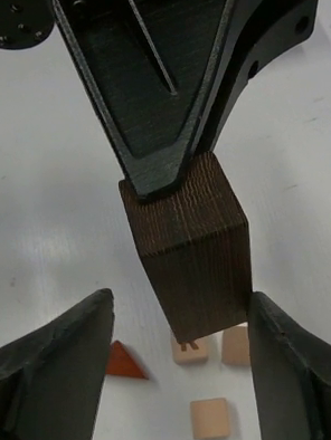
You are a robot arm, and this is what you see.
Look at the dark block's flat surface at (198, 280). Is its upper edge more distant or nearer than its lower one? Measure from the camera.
nearer

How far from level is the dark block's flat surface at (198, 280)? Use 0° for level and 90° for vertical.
69°

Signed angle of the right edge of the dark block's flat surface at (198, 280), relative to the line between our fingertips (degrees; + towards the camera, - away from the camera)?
-15

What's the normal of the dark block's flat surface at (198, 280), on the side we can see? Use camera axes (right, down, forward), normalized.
x=0.21, y=0.68, z=-0.70

